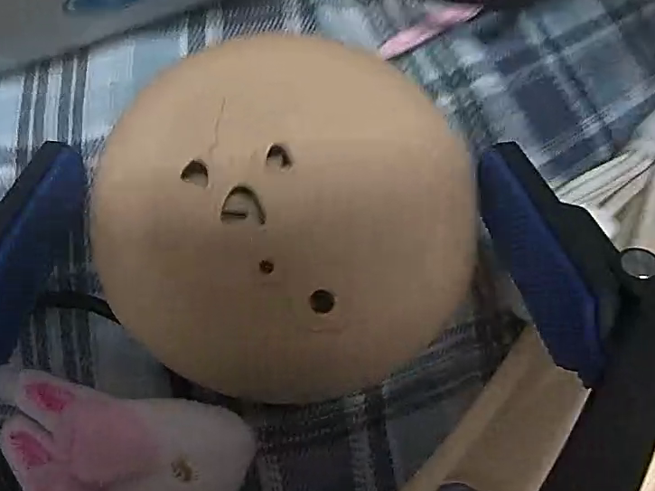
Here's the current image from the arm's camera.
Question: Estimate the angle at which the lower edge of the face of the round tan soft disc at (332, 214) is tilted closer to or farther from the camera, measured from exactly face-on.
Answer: Closer by 11°

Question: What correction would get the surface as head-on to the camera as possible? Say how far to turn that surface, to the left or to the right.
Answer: Turn it left by 6°

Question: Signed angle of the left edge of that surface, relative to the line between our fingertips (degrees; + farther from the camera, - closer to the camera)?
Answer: 0

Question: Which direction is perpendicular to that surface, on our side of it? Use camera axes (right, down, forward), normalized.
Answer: (0.10, -0.13, -0.99)

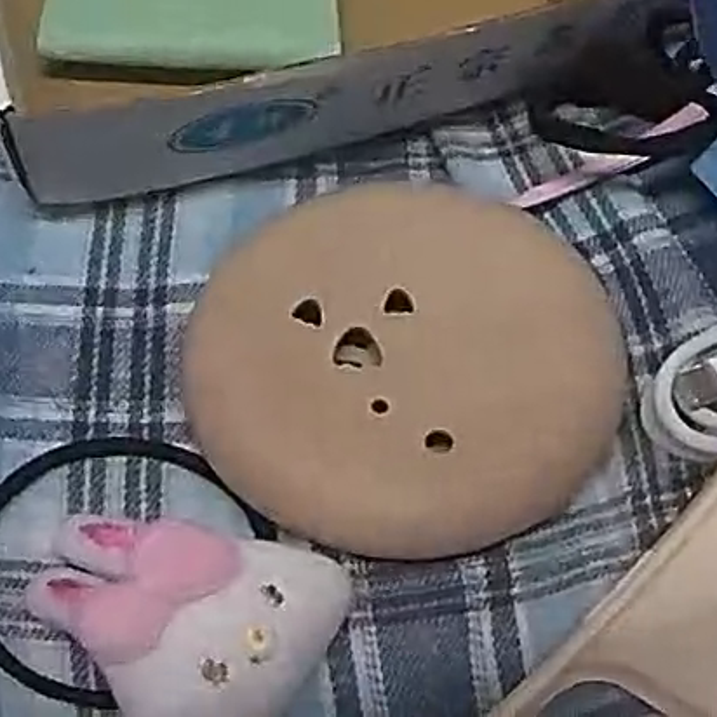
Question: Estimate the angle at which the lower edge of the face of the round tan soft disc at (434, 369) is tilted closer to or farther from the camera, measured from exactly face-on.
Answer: Closer by 22°

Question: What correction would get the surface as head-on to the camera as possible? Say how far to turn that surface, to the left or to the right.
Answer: Turn it left by 7°

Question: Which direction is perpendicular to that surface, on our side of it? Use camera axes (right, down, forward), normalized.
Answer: (0.06, -0.38, -0.92)

